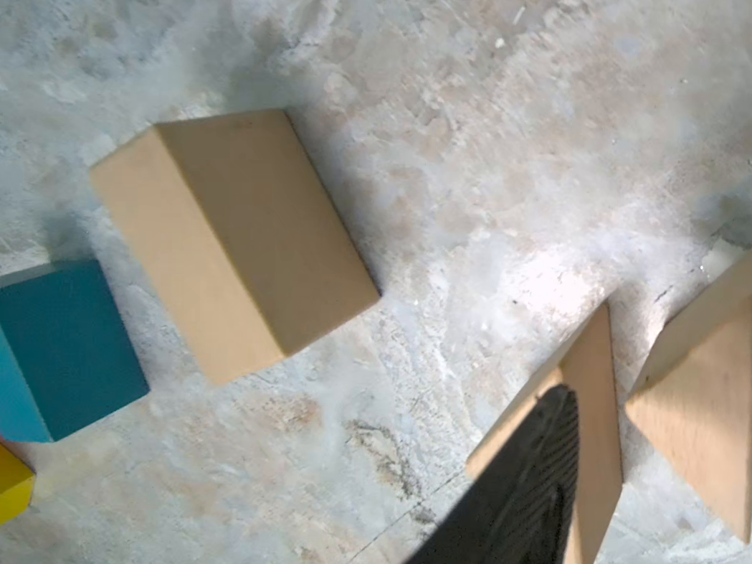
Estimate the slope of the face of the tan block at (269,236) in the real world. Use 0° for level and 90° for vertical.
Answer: 76°
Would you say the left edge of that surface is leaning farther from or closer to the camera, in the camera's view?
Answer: Closer
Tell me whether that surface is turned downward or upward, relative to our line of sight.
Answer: Up
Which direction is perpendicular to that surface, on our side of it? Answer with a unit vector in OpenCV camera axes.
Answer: (0.43, -0.20, -0.88)
